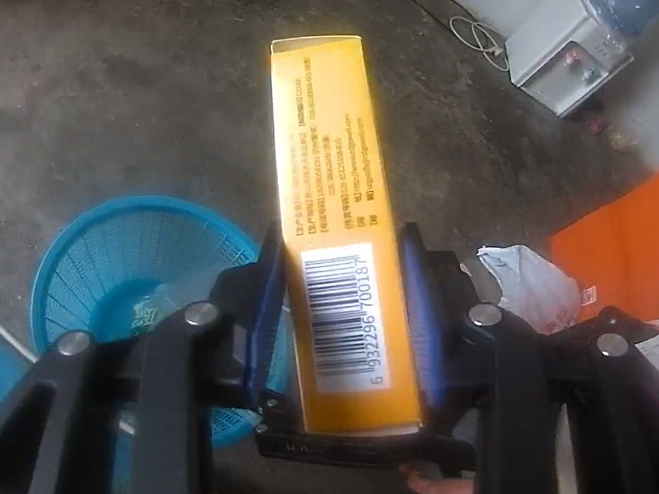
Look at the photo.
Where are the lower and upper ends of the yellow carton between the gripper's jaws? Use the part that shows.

(366, 440) and (316, 35)

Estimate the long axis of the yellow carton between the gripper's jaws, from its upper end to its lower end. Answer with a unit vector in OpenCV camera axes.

x=0.11, y=0.97, z=-0.23

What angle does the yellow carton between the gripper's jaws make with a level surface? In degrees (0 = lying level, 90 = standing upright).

4°

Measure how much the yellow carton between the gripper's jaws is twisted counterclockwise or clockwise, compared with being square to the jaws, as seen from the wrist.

10° CCW

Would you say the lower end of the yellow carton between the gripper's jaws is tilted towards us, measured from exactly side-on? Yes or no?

yes

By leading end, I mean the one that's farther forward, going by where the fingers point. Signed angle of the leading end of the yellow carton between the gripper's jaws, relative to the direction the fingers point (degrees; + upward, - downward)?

46

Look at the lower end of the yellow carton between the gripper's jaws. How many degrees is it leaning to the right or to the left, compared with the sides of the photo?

7° right

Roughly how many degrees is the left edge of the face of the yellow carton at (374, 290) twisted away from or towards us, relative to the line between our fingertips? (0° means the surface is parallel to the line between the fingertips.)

9° away

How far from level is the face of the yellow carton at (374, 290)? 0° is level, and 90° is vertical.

37°

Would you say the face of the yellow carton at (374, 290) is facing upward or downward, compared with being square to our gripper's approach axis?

up

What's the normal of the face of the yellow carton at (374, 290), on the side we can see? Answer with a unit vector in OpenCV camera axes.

x=-0.17, y=-0.18, z=-0.97

